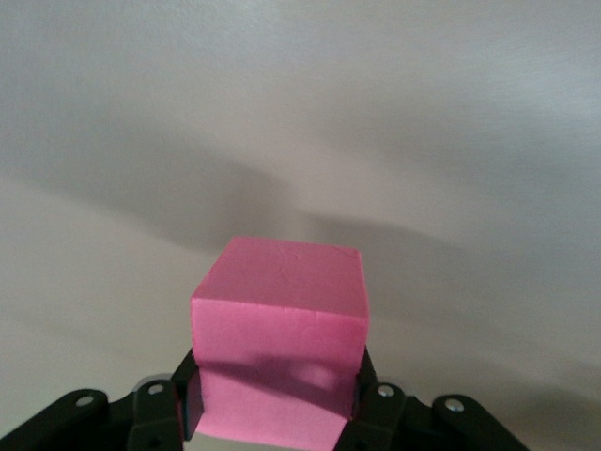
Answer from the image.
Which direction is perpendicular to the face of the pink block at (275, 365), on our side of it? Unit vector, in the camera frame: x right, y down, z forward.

[-0.10, 0.33, -0.94]

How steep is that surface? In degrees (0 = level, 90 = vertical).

8°

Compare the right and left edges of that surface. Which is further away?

left

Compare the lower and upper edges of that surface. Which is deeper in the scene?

lower

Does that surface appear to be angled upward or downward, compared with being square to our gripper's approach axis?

down

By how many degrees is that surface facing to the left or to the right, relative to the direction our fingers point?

6° left

